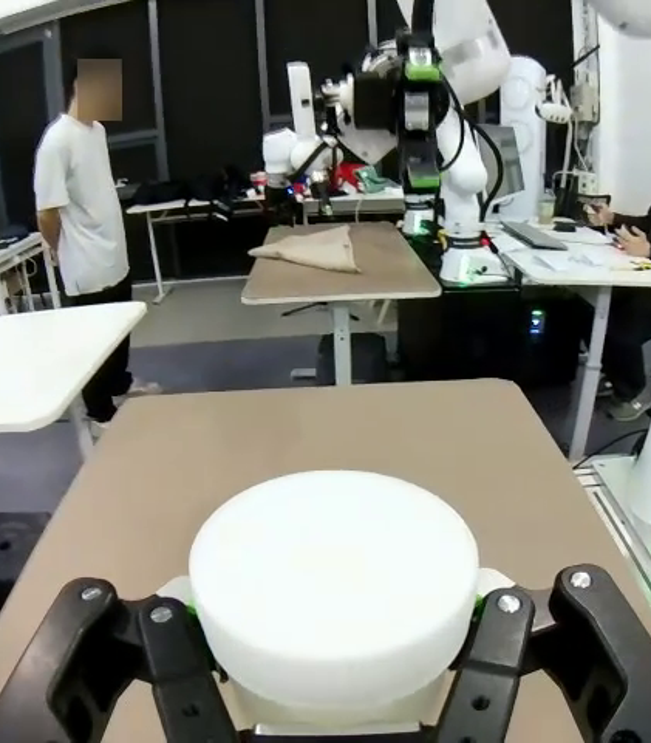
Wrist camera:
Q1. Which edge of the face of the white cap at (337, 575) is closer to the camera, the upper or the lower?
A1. lower

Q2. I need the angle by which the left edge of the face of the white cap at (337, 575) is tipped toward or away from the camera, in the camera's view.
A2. 4 degrees away

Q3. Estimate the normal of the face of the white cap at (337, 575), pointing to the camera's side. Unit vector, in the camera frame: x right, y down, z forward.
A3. x=-0.06, y=-0.89, z=-0.45

